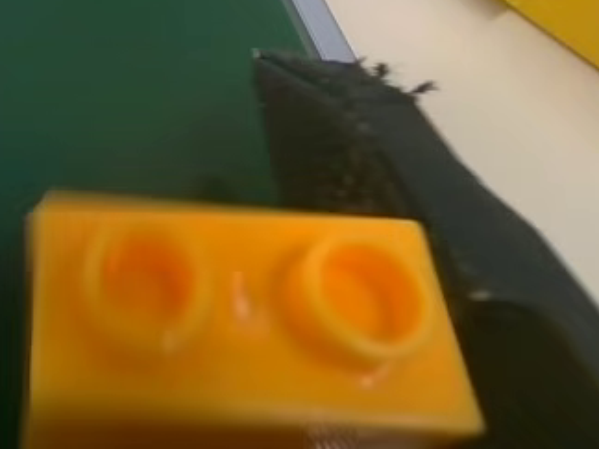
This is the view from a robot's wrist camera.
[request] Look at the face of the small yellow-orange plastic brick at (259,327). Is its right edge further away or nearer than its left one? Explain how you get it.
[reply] Normal (right, down, forward): (0.24, -0.39, -0.89)
Result: further away
